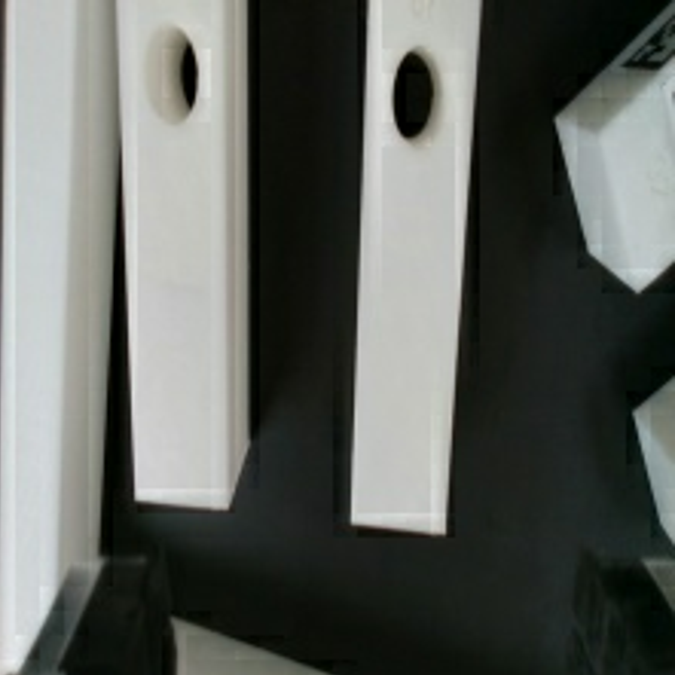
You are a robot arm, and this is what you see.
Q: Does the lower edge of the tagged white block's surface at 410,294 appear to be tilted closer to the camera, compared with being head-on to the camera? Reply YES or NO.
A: NO
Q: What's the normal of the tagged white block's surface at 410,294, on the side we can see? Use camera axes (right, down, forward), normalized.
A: [-0.03, 0.24, -0.97]
